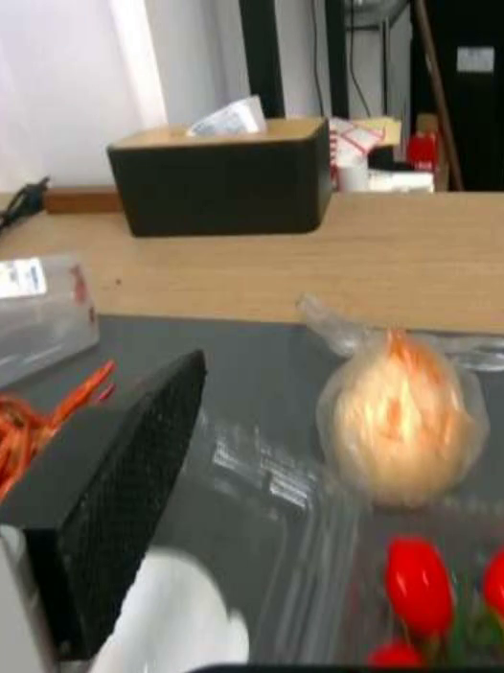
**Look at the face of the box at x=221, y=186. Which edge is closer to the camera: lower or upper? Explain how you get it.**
Normal (right, down, forward): x=-0.28, y=0.55, z=-0.79
Result: Upper

